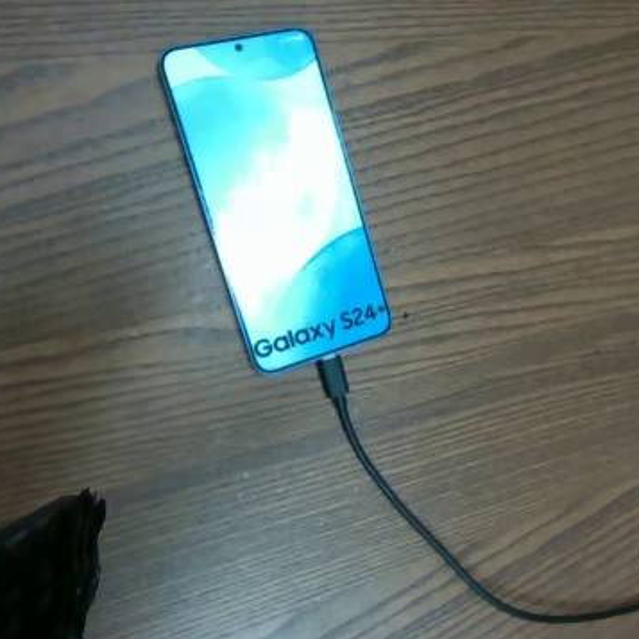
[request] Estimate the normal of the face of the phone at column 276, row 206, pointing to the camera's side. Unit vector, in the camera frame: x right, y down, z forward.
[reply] (0.23, 0.06, -0.97)
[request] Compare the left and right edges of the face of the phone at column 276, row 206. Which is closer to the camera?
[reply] Left
